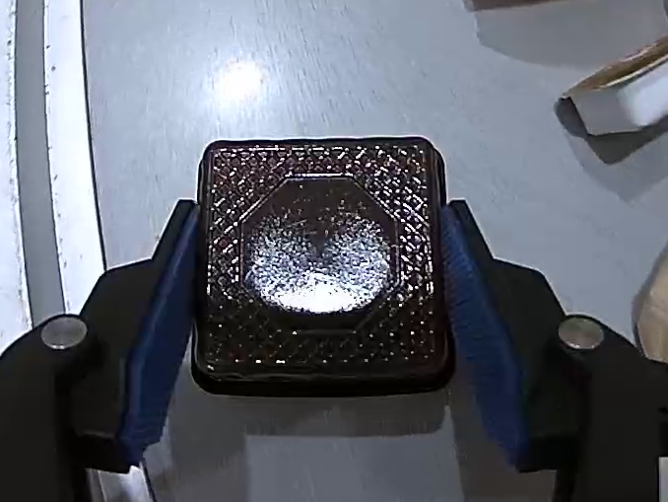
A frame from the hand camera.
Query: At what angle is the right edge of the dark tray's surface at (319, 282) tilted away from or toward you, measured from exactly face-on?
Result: 0 degrees
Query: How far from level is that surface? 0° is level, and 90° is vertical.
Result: 3 degrees
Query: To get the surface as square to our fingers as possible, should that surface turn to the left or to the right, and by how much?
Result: turn it 2 degrees to the right
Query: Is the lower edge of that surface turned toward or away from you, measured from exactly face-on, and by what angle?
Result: 4 degrees toward me
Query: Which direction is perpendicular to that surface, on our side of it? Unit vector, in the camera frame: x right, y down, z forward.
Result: (0.02, -0.12, -0.99)
